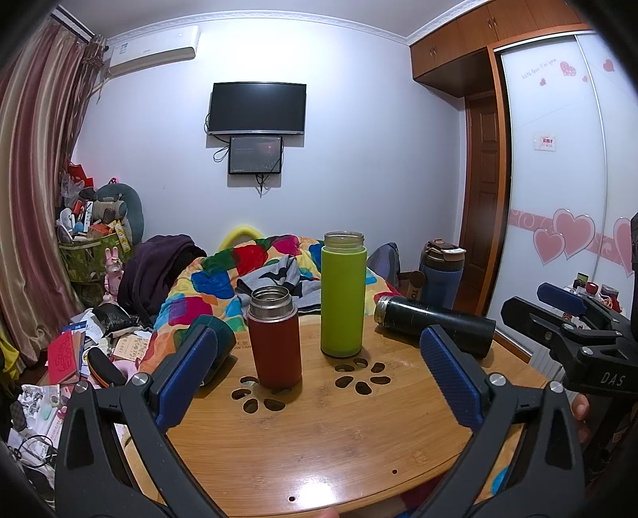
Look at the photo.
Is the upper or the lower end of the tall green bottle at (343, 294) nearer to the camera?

The upper end

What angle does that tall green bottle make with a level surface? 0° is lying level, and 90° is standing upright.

88°

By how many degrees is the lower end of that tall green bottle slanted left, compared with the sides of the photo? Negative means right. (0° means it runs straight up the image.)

2

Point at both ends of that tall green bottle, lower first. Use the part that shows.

(341, 357) and (345, 232)

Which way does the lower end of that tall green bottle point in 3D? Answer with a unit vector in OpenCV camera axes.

(0.00, 0.97, 0.25)

